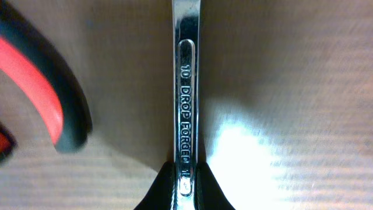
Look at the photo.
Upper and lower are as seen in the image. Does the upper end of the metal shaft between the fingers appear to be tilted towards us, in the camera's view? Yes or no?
yes
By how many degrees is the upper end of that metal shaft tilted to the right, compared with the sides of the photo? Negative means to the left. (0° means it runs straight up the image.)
0
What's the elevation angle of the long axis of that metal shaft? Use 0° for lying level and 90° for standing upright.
4 degrees
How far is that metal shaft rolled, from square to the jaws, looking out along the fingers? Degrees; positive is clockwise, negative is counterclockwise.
-1
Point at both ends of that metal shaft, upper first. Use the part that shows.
x=185, y=0 and x=186, y=209
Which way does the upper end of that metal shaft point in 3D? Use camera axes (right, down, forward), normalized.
[0.00, -0.95, -0.31]
